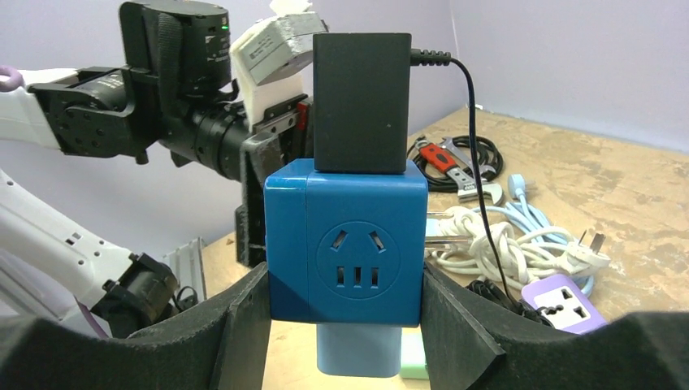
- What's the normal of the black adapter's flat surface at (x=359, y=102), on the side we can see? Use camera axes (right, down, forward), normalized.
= [-0.05, 0.16, -0.99]
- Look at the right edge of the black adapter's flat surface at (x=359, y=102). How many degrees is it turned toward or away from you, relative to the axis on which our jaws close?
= 2° toward me
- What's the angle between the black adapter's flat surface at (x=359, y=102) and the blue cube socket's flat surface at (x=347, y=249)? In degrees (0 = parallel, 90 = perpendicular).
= 1°
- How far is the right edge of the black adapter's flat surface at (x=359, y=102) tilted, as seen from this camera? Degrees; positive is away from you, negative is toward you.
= 0
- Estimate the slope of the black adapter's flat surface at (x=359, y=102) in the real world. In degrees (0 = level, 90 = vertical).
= 68°
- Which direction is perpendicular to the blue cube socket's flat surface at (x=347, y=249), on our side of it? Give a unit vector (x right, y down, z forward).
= [-0.03, 0.17, -0.99]
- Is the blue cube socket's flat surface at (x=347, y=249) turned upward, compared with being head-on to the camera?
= No
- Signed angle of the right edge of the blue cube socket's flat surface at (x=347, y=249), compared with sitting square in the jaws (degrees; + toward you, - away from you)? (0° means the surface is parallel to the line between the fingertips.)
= 1
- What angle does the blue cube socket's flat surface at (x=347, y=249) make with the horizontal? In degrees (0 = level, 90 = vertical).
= 69°
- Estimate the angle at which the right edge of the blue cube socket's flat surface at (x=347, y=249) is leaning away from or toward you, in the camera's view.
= 1° toward me
